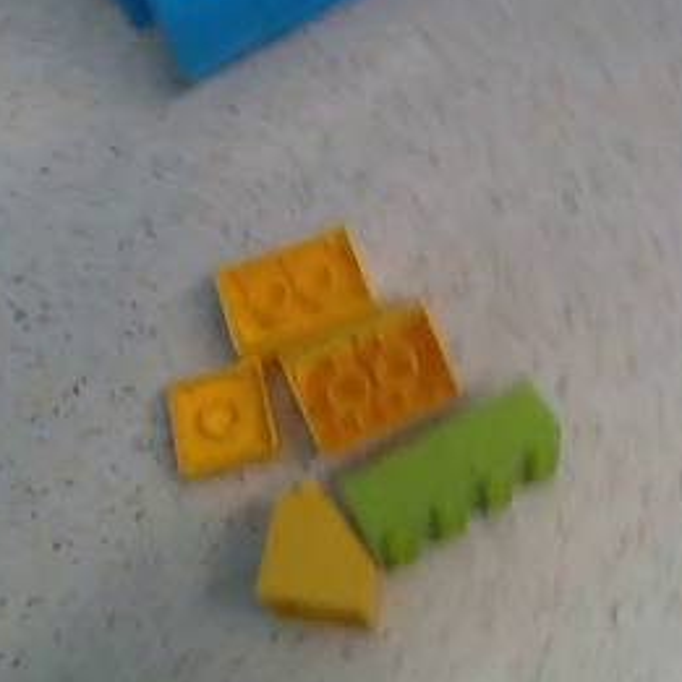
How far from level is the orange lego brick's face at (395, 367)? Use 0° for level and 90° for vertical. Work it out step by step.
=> Normal (right, down, forward): [0.07, 0.07, -1.00]
Up: [-0.14, -0.42, -0.90]
Result: 31 degrees
